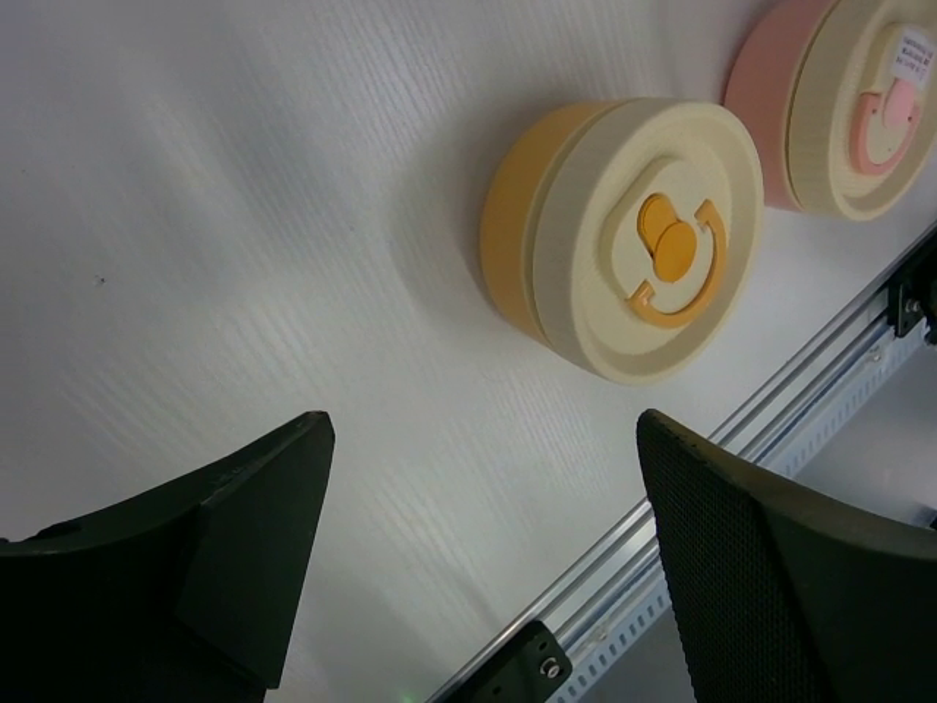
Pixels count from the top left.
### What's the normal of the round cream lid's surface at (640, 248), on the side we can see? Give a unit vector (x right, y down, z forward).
x=0.52, y=0.31, z=-0.80

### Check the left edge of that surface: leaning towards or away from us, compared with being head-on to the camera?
Towards us

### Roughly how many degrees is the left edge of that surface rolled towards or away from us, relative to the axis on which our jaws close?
33 degrees towards us

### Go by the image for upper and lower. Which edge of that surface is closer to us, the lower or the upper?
The upper edge

